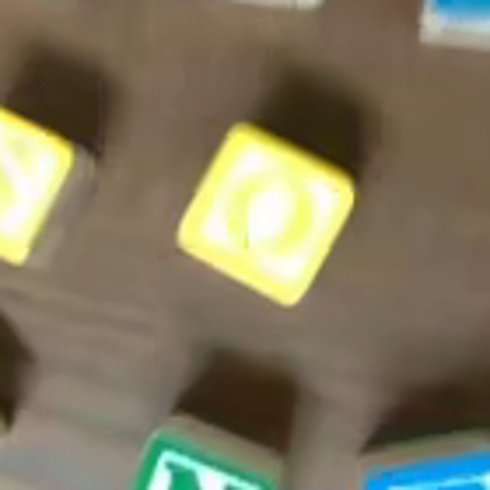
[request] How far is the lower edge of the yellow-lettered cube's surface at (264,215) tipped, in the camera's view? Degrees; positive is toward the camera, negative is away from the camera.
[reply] 1
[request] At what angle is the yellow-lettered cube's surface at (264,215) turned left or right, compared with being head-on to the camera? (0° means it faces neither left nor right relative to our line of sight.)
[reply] 2° left
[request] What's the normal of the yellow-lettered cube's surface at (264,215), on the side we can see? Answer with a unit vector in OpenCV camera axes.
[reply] (-0.06, 0.01, -1.00)
